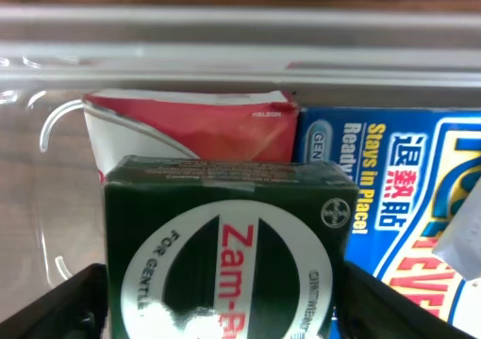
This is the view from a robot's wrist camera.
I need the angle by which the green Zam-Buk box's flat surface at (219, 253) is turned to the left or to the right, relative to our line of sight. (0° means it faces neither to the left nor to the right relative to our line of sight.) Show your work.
Normal (right, down, forward): x=0.16, y=0.21, z=-0.96
Result: right by 6°
